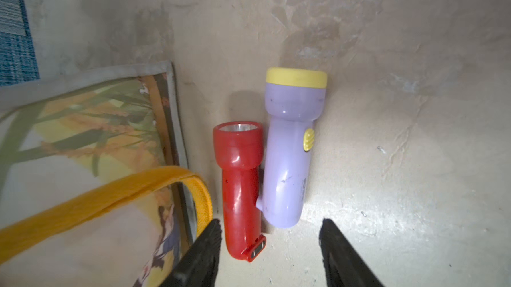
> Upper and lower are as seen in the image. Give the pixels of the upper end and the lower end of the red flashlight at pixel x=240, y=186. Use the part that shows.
x=236, y=121 and x=244, y=263
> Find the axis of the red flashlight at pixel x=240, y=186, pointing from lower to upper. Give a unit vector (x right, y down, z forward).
[-0.03, -0.94, -0.34]
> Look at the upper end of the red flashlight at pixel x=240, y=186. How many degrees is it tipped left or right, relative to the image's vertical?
left by 3°
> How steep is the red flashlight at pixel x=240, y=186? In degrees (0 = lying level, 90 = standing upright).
6°
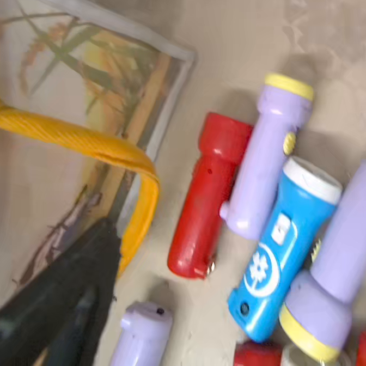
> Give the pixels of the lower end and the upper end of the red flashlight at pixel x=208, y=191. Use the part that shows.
x=185, y=277 and x=229, y=117
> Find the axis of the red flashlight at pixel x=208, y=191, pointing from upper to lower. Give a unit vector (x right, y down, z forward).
[-0.26, 0.95, 0.18]
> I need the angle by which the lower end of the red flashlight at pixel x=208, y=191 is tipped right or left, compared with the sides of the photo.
left by 15°
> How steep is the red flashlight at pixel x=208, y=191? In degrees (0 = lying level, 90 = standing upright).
5°
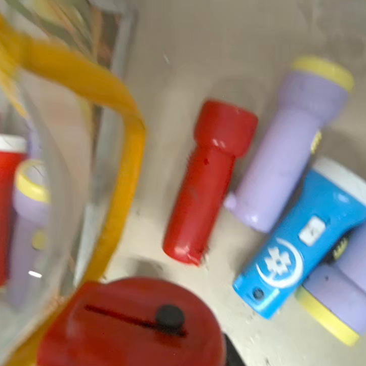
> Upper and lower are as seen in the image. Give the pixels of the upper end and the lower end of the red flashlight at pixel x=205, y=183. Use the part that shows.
x=233, y=105 and x=178, y=260
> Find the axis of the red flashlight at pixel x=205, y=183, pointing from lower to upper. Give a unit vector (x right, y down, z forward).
[0.35, -0.93, -0.12]
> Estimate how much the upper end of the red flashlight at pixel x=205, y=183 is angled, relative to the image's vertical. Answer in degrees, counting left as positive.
-20
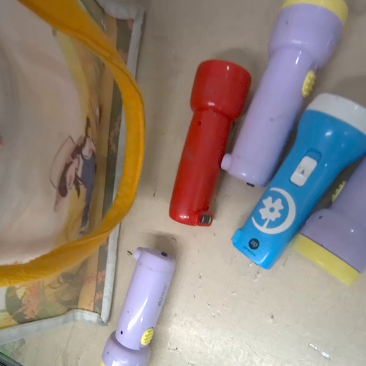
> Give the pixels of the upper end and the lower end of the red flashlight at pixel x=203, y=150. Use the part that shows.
x=225, y=61 and x=184, y=224
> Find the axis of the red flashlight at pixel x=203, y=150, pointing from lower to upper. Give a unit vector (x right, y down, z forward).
[0.25, -0.97, -0.01]
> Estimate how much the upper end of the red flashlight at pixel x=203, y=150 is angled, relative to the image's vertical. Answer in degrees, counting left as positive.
-14
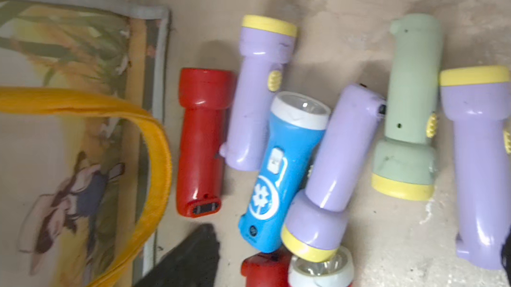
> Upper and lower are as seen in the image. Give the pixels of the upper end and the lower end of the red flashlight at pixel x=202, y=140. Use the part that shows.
x=207, y=69 and x=196, y=217
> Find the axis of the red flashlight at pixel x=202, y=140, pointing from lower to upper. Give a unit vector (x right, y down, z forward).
[0.05, -0.97, -0.24]
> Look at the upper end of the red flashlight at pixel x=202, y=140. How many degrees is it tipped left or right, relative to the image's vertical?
right by 4°
